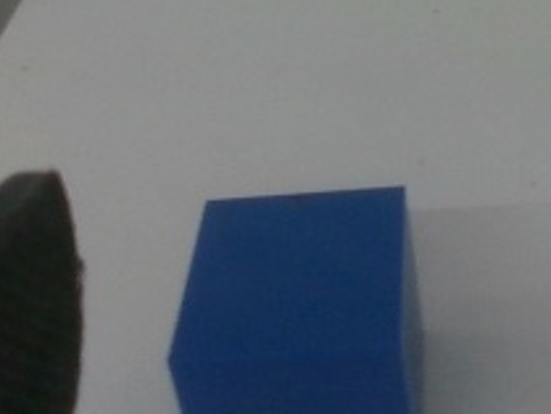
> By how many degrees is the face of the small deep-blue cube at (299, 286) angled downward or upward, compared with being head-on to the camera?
upward by 42°
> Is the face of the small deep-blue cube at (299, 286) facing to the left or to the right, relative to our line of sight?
to the left
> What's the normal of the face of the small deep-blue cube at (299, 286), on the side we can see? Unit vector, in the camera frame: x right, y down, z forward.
[-0.21, -0.71, -0.68]
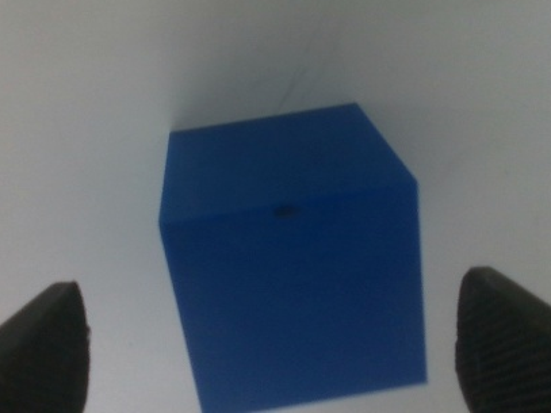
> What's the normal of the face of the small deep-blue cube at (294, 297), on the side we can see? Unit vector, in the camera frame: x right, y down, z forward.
[0.11, 0.45, -0.89]
